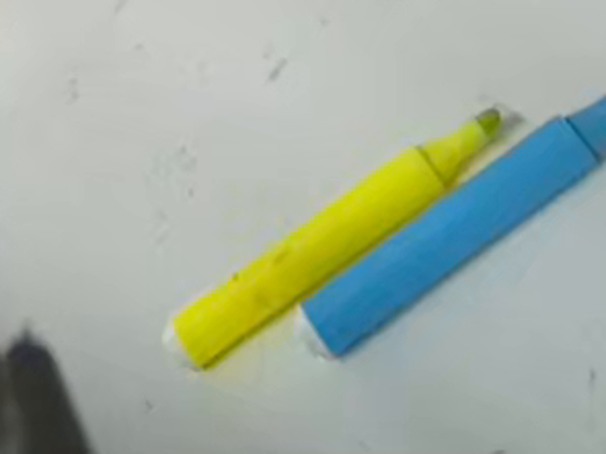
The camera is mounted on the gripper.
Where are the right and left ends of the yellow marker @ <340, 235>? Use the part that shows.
<504, 116> and <177, 353>
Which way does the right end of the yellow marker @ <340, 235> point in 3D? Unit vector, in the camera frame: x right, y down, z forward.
x=0.82, y=-0.57, z=-0.11
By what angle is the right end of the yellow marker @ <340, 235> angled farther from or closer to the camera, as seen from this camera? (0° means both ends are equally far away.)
Closer to the camera by 5°.
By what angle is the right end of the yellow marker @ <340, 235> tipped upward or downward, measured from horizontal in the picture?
Upward by 36°.
